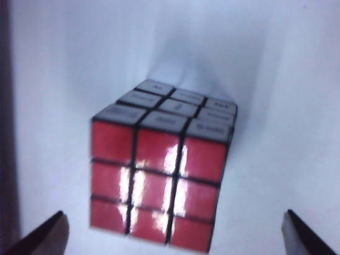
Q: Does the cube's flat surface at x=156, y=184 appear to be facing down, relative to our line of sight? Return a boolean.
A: True
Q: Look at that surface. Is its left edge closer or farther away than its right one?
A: Farther away
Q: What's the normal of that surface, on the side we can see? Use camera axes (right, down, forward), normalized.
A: (-0.21, 0.35, -0.91)
